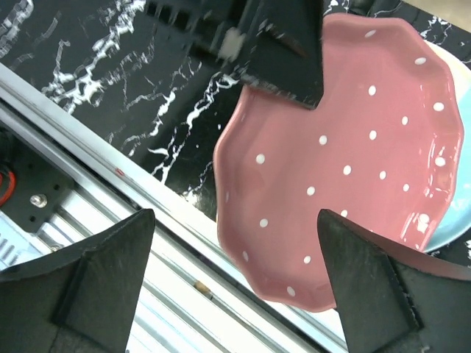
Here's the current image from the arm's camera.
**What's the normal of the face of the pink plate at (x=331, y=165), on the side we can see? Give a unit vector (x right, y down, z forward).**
(0.35, 0.21, -0.91)

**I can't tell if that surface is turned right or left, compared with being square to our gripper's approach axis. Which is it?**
right

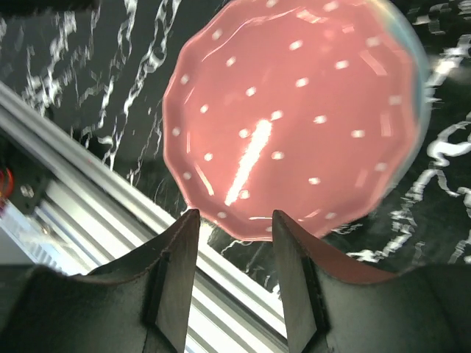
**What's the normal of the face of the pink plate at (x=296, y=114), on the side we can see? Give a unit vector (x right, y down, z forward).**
(-0.40, 0.01, -0.92)

